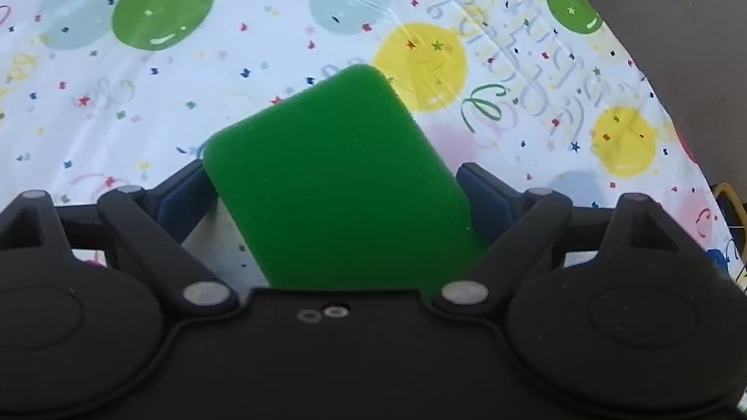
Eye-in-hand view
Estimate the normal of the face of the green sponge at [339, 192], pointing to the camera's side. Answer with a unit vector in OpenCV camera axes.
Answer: x=0.14, y=-0.14, z=-0.98
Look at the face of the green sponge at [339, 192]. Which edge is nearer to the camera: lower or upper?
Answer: the lower edge
